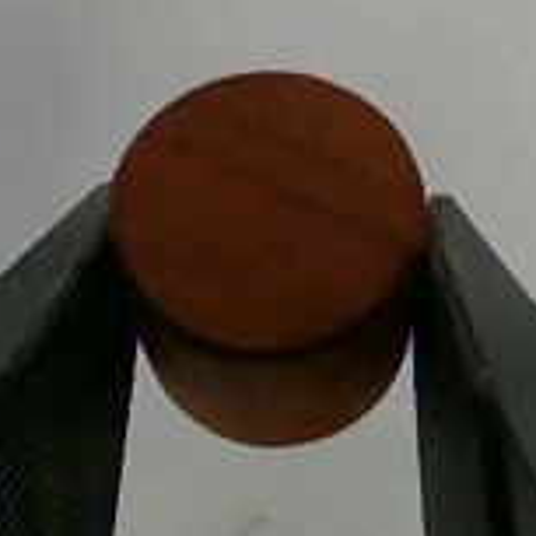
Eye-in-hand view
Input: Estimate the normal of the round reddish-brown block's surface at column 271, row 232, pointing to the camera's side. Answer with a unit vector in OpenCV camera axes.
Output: [0.01, -0.31, -0.95]
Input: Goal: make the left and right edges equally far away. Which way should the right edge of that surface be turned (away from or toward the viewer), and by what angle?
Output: Turn it toward the viewer by 1 degree.
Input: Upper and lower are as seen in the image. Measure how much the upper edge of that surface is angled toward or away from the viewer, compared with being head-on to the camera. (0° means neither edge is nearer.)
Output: Away by 20 degrees.
